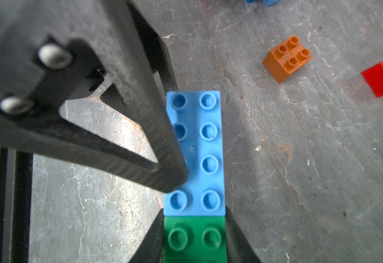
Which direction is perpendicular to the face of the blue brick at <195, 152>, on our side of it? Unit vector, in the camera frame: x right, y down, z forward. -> [-0.07, -0.22, -0.97]
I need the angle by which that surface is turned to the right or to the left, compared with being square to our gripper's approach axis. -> left by 4°
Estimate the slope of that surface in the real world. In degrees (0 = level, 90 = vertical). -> 3°
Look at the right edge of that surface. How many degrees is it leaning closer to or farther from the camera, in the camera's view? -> closer by 3°
